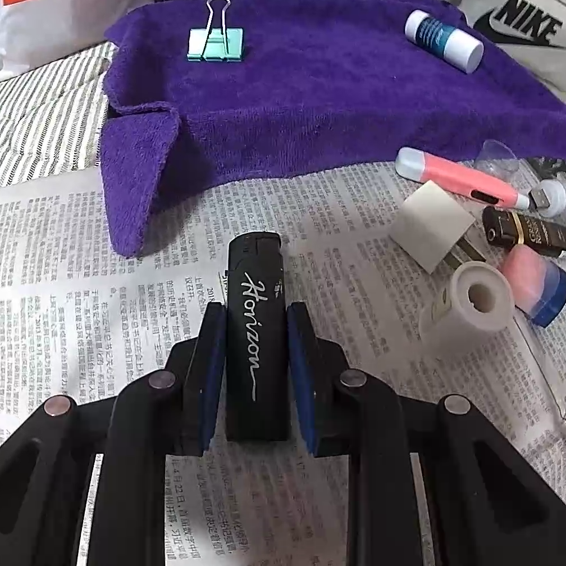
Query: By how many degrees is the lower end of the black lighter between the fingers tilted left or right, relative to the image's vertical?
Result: 2 deg right
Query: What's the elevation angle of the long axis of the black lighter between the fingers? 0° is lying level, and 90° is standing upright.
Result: 7 deg
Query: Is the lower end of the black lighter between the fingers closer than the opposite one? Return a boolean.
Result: True
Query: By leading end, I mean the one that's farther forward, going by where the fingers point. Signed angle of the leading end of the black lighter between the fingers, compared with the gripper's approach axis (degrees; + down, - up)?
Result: -44
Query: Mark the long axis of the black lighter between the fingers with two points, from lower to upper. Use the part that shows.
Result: x=260, y=442 and x=252, y=232
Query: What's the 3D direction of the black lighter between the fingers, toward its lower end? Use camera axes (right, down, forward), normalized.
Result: x=0.07, y=0.93, z=-0.36
